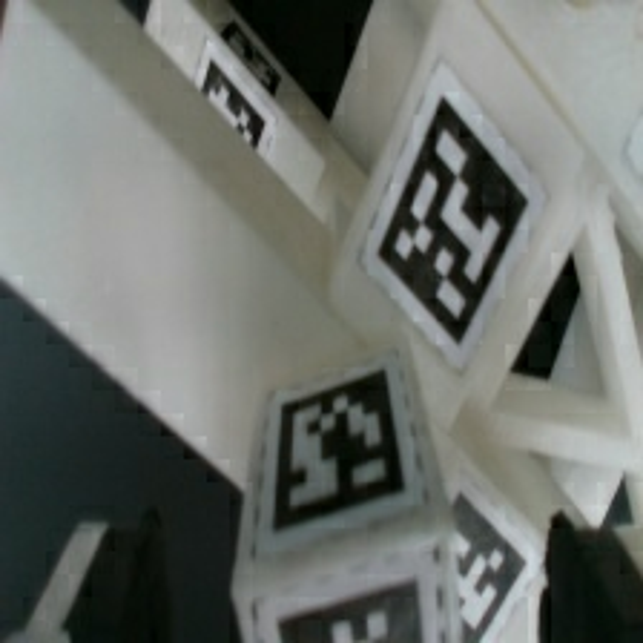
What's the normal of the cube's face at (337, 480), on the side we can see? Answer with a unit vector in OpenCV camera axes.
[-0.21, -0.89, -0.41]
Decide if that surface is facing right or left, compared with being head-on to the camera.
Left
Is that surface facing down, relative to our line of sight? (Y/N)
N
